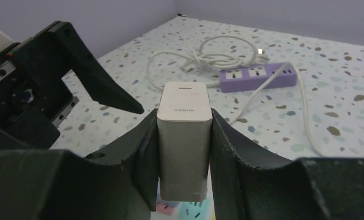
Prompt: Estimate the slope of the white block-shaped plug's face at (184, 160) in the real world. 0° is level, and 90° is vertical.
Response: 77°

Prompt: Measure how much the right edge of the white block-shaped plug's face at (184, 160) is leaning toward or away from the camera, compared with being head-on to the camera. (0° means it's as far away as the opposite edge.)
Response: 0°

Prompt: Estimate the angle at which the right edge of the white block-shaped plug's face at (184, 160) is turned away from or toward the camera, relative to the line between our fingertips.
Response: 0°

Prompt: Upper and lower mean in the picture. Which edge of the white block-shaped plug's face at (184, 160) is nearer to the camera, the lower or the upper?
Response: upper

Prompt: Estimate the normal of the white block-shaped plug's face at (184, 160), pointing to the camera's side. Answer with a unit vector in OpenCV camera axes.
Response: [-0.02, 0.48, -0.87]

